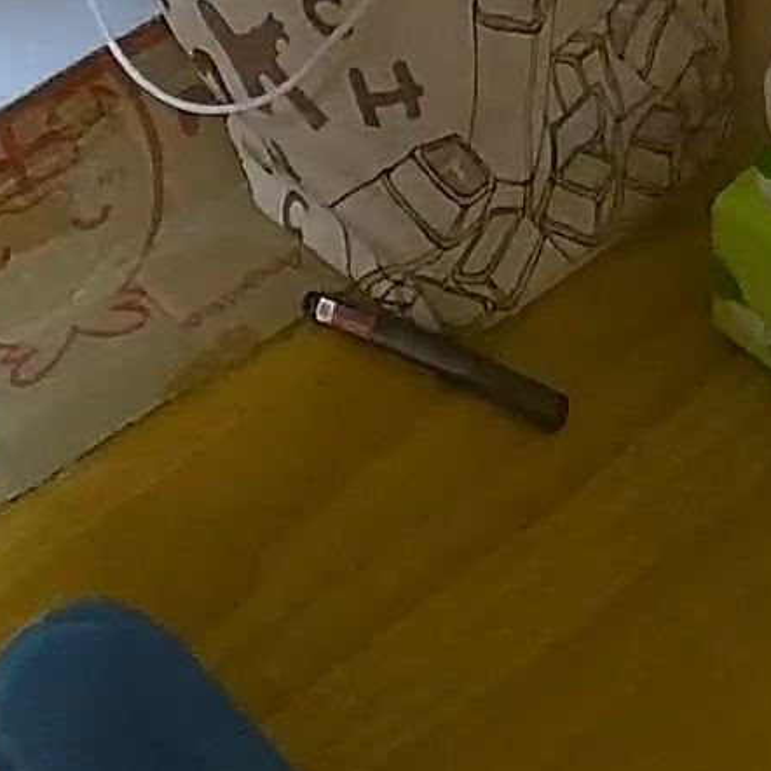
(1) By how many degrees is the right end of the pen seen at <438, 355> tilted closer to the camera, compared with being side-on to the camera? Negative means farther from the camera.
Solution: 27
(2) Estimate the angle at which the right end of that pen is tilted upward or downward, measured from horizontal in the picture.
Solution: down by 25°
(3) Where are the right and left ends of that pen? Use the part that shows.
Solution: <566, 419> and <307, 296>
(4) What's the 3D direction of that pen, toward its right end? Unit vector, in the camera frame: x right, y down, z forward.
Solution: x=0.80, y=0.37, z=-0.48
